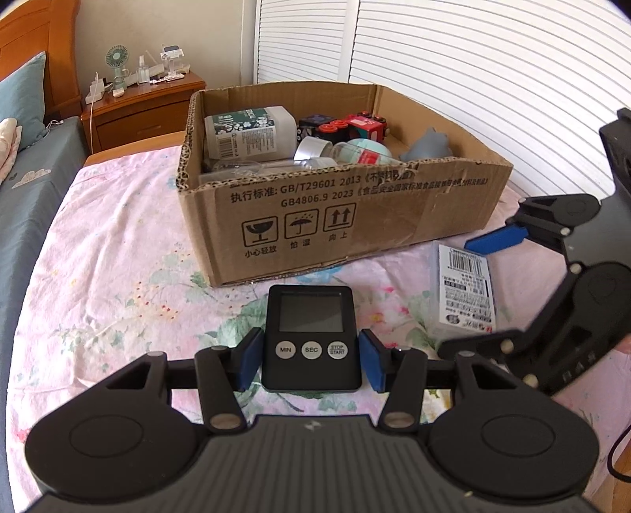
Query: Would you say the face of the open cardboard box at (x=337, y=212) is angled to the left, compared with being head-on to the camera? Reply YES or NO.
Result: NO
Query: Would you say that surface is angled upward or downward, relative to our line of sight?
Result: Down.
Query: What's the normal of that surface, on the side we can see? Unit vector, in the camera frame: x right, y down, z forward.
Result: [0.34, 0.69, -0.64]
